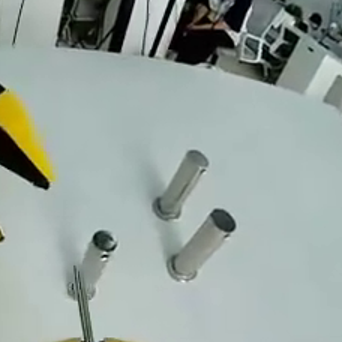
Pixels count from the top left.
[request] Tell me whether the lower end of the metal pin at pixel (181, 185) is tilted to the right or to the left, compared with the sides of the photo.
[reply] to the left
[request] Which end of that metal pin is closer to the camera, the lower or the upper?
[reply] the upper end
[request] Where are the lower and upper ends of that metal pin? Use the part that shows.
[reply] (160, 218) and (201, 153)
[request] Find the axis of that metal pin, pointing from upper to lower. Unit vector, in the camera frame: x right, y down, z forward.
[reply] x=-0.40, y=0.70, z=0.59
